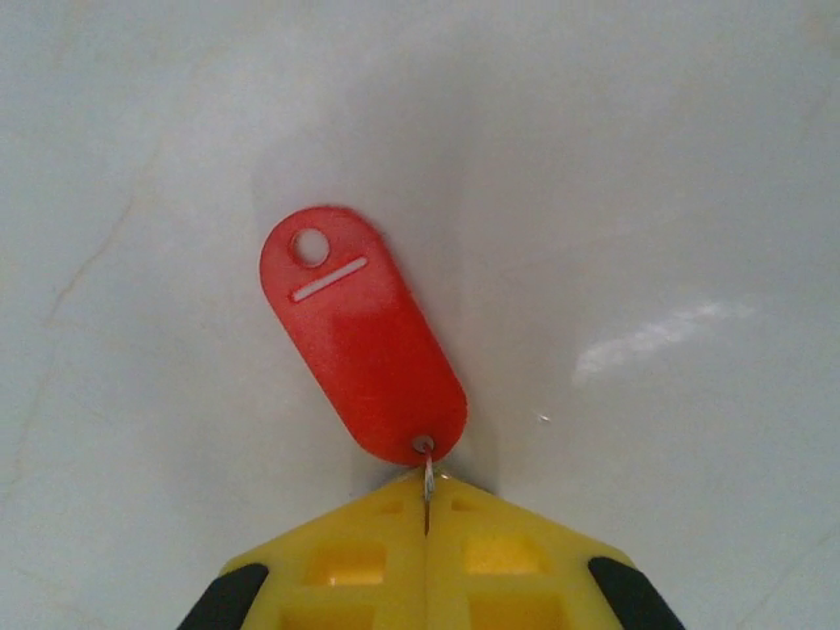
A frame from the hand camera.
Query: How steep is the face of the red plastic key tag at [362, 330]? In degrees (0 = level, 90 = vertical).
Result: 6 deg
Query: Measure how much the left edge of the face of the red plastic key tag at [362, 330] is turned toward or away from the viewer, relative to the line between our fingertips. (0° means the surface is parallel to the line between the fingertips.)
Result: 0 deg
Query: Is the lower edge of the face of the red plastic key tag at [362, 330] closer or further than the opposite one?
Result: further
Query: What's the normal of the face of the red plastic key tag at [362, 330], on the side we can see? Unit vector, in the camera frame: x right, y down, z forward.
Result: (-0.02, 0.23, -0.97)
